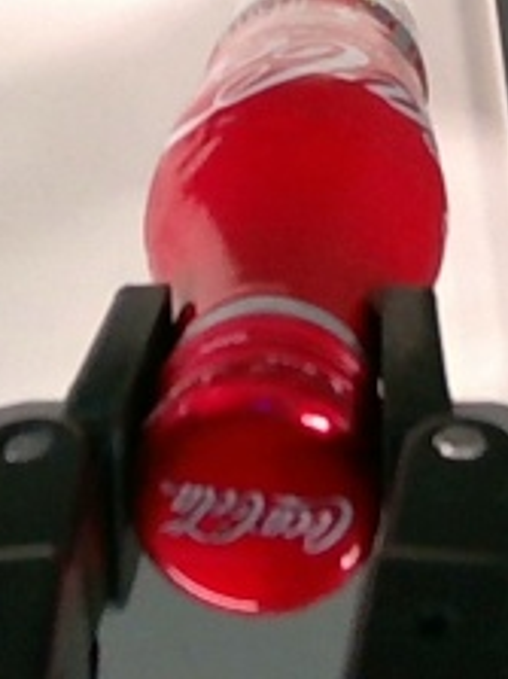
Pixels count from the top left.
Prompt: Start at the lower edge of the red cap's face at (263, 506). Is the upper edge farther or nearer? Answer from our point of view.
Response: Nearer.

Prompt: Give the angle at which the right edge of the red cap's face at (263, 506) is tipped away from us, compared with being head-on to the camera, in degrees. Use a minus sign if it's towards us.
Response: 0

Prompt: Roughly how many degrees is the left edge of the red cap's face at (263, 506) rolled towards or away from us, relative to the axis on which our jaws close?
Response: Towards by 4 deg.

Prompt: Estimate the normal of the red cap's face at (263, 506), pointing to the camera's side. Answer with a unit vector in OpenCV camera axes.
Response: [-0.01, 0.32, -0.95]

